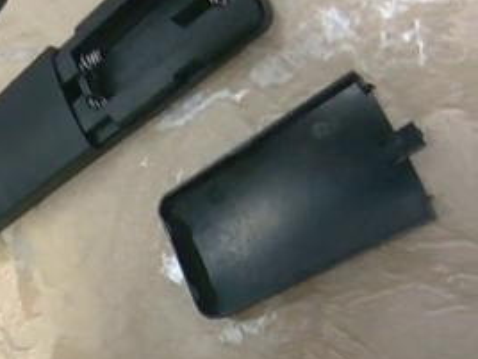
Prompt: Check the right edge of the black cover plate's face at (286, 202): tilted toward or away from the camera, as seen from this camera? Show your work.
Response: Normal (right, down, forward): (-0.42, -0.15, -0.89)
Result: toward the camera

